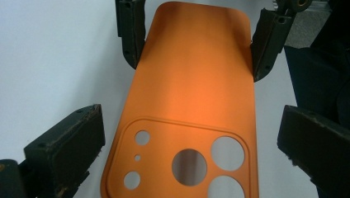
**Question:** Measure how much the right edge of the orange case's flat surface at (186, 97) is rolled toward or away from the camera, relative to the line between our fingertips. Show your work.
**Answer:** Normal (right, down, forward): [0.05, -0.49, -0.87]
Line between the fingertips: [1.00, 0.00, 0.00]
Result: Away from the camera by 3°

